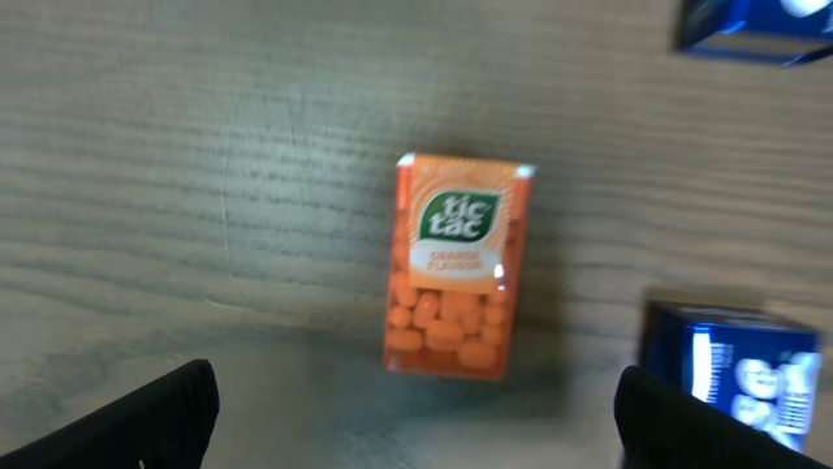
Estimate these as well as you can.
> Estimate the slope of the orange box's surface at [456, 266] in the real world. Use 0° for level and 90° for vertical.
5°
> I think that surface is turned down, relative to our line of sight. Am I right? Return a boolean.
True
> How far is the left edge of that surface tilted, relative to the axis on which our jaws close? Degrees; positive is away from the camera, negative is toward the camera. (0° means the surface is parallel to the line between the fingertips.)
-4
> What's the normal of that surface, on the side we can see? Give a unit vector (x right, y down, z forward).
x=0.02, y=0.18, z=-0.98
